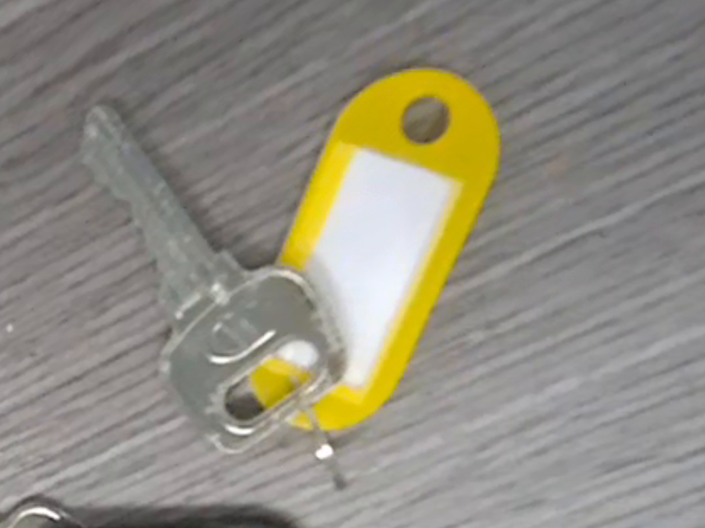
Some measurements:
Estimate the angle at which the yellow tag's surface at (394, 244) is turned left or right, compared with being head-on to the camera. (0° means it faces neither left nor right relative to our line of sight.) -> Right by 3°.
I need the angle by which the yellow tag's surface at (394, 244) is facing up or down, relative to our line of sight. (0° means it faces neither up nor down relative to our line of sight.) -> 0°.
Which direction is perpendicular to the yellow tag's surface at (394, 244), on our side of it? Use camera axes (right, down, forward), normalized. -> x=0.02, y=0.01, z=-1.00
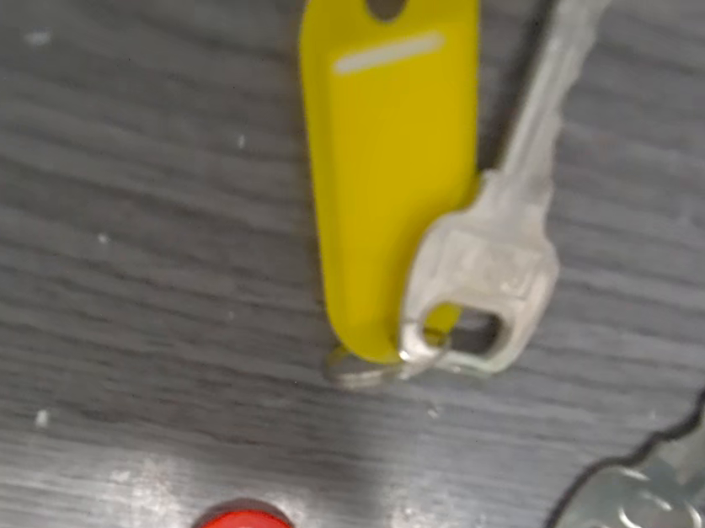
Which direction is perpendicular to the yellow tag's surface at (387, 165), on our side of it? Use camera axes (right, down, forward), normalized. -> x=0.29, y=0.15, z=-0.94
